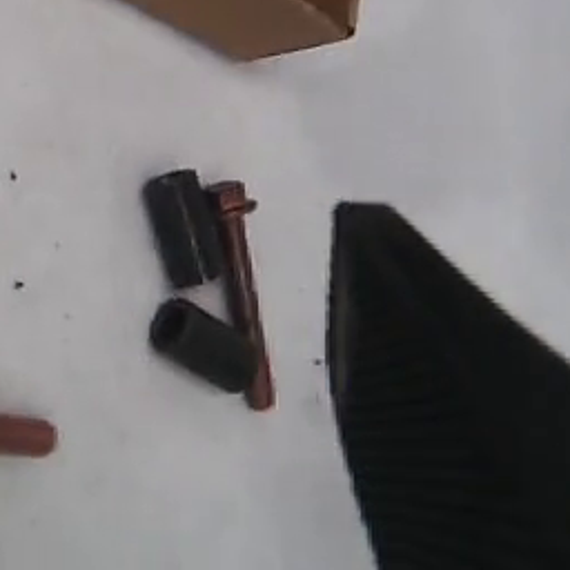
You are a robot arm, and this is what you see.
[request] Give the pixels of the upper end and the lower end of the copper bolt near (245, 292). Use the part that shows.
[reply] (223, 183) and (268, 410)
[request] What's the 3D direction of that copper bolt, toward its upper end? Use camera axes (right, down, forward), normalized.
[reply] (-0.18, -0.95, -0.27)
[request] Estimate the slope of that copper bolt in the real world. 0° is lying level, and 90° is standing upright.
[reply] 3°
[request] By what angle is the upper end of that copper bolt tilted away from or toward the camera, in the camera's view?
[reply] Toward by 16°
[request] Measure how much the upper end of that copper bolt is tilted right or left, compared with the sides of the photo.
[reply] Left by 11°
